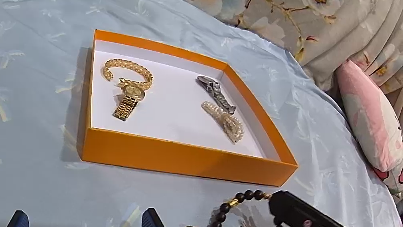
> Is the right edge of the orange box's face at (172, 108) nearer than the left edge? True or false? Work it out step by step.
Normal (right, down, forward): [0.44, -0.76, -0.48]
Result: false
